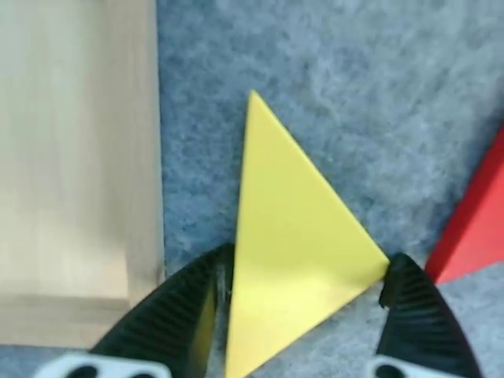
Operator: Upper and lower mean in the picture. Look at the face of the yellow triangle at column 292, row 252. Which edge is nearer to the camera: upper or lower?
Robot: upper
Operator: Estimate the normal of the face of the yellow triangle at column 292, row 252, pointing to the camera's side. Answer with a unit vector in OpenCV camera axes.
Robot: [-0.04, 0.27, -0.96]
